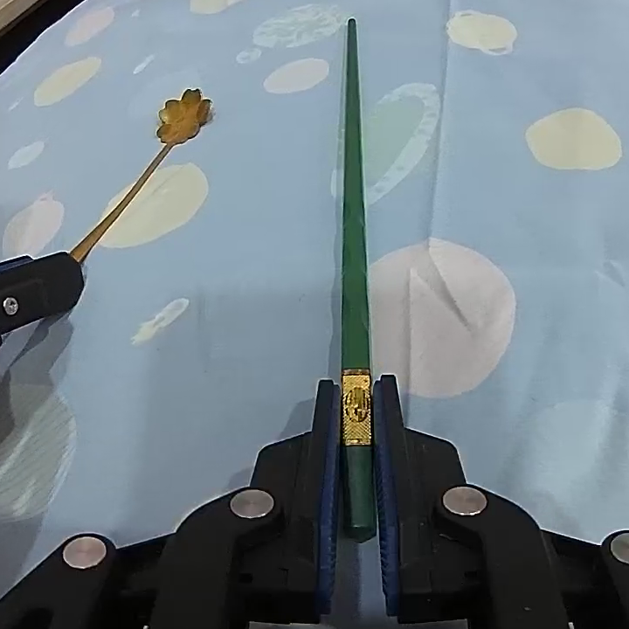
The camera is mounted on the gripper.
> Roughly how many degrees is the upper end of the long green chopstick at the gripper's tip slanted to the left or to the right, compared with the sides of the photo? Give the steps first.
Ends: upper [350, 18]; lower [359, 541]
Result: 1° to the left
